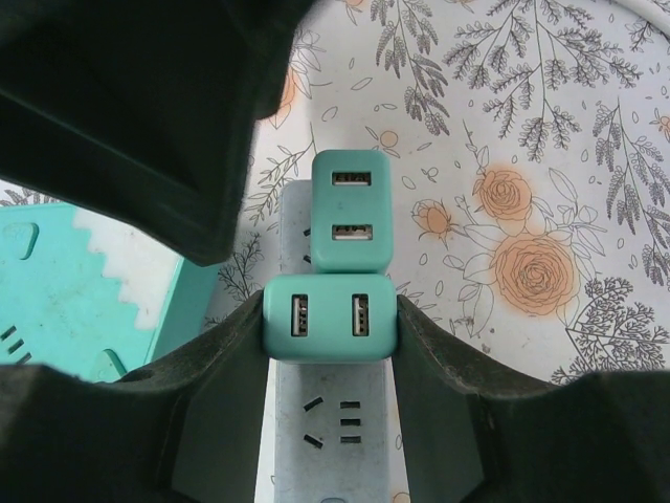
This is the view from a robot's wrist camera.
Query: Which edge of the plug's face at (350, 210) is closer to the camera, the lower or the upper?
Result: lower
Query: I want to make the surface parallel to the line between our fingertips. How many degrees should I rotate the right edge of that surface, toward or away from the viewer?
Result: turn it toward the viewer by 2°
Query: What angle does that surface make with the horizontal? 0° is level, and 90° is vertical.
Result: 2°
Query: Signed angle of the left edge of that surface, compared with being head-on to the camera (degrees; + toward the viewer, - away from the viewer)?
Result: 3
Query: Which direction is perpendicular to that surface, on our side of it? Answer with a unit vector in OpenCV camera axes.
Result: (0.02, -0.24, -0.97)
